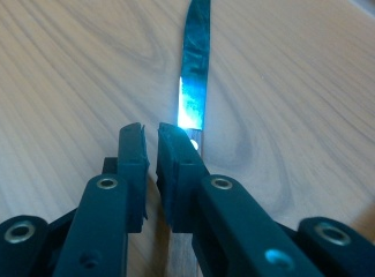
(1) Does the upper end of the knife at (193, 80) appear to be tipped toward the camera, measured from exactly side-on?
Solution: no
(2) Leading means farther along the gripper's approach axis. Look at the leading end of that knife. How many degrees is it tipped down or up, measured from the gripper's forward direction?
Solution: 51 degrees up
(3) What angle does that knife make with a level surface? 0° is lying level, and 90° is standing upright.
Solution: 0 degrees
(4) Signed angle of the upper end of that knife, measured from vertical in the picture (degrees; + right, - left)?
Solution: 4
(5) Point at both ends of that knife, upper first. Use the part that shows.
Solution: (198, 0) and (188, 152)
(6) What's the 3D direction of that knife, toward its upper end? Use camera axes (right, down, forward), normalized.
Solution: [0.06, -0.92, 0.38]
